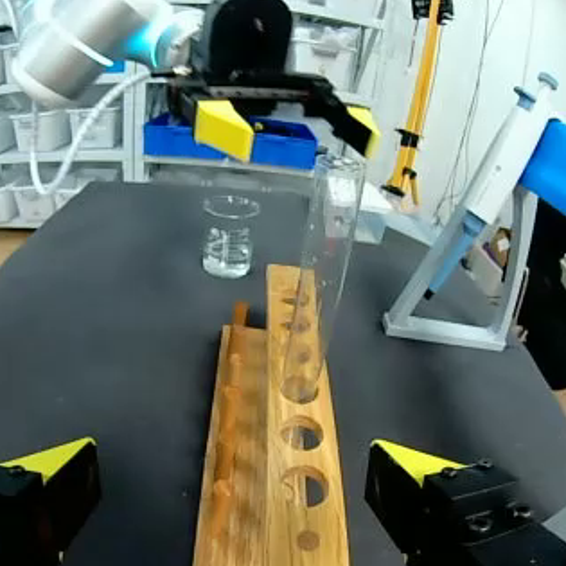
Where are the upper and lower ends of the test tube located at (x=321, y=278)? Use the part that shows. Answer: (x=341, y=154) and (x=295, y=402)
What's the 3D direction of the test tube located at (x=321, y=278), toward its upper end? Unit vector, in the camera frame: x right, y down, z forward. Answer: x=0.12, y=-0.87, z=-0.47
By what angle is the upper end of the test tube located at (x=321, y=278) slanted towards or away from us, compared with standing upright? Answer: 2° away
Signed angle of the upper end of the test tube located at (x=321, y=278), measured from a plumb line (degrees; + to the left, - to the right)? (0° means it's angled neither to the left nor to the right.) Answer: 3
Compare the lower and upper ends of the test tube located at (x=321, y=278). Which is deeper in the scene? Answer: lower
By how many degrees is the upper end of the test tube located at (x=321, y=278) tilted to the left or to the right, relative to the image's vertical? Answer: 10° right
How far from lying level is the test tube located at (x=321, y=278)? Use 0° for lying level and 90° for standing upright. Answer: 87°
